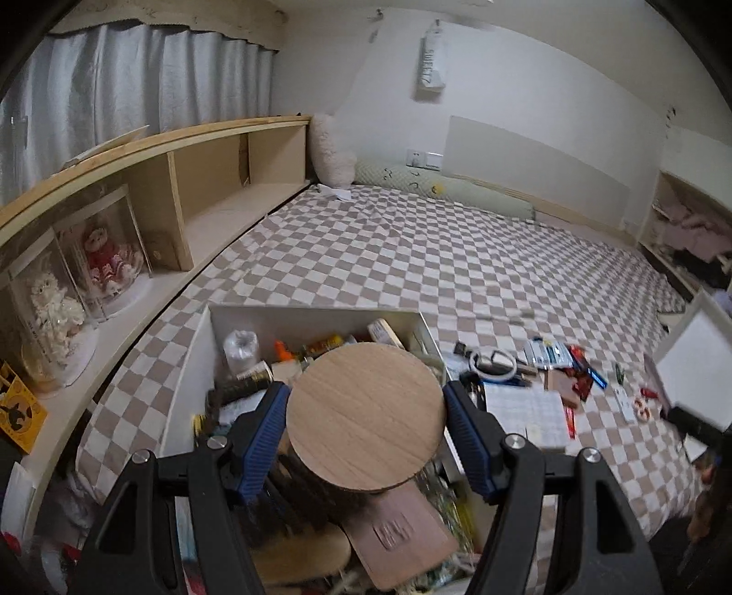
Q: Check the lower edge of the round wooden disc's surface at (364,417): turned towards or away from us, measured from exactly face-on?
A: towards
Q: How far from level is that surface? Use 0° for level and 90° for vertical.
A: 14°
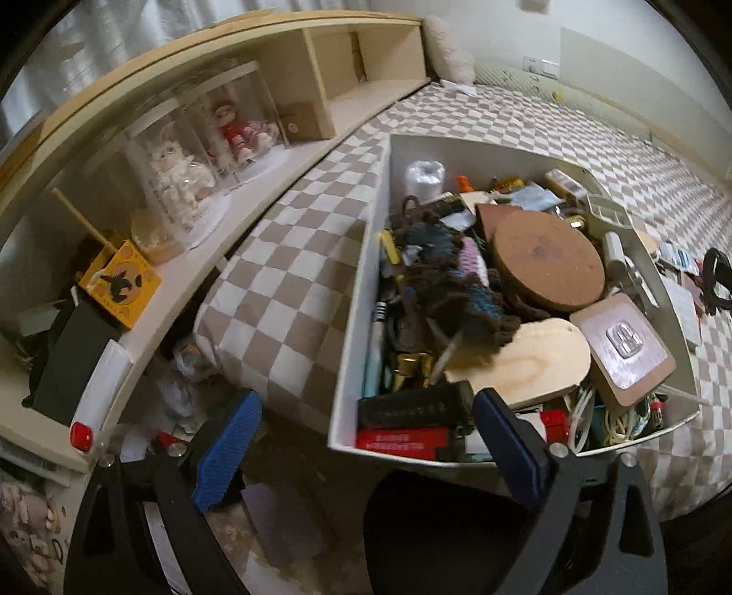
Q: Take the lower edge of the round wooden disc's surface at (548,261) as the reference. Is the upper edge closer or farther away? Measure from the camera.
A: farther away
